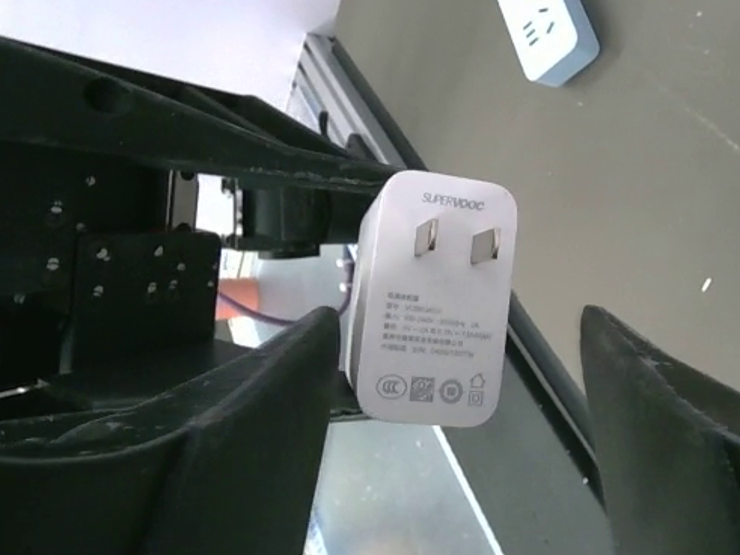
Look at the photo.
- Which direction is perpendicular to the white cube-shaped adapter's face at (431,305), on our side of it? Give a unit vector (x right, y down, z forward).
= x=0.02, y=-0.04, z=-1.00
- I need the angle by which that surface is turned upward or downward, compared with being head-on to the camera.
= 0 degrees
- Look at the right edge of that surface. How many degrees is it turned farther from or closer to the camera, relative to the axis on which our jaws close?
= Farther by 11 degrees
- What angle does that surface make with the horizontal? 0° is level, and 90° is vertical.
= 65 degrees
